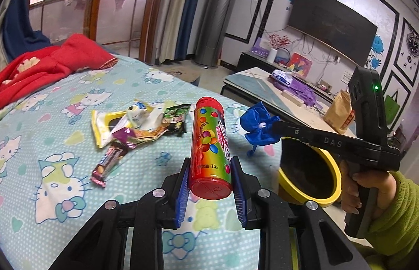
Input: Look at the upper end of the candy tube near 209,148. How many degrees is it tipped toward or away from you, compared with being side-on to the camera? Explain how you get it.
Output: Ends: upper 208,97; lower 210,199
Axis, lower to upper (right, down, forward): x=-0.01, y=-0.70, z=0.71
Result: 46 degrees away
